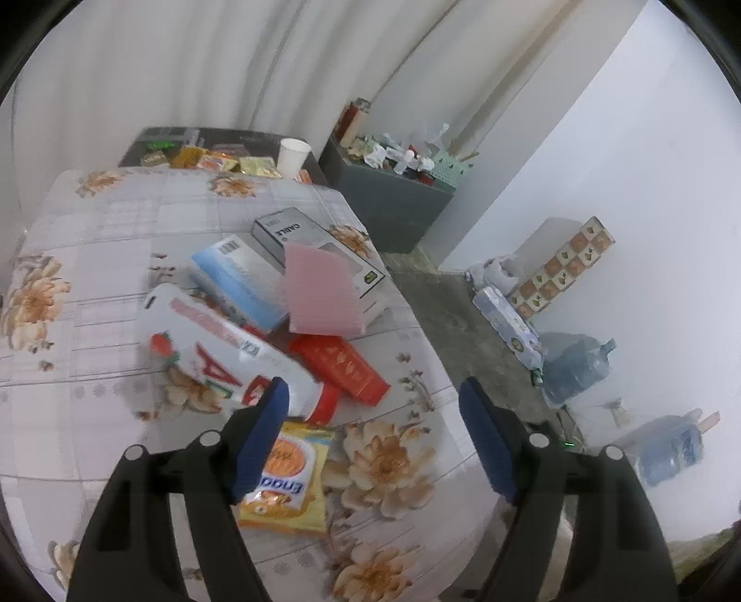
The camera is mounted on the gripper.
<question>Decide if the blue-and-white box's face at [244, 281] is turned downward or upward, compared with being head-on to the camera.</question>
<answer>up</answer>
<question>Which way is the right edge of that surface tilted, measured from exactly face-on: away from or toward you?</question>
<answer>away</answer>
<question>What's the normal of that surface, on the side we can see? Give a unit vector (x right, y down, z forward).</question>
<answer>(0.45, -0.59, -0.67)</answer>
